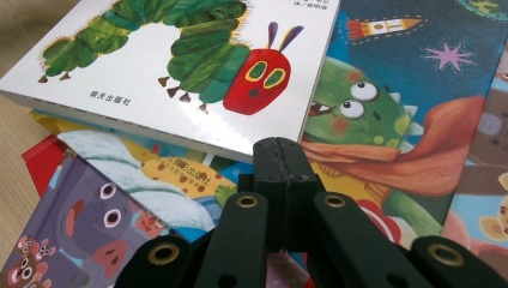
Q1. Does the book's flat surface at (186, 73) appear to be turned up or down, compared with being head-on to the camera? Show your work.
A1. Normal (right, down, forward): x=-0.11, y=-0.47, z=-0.88
Result: Up.

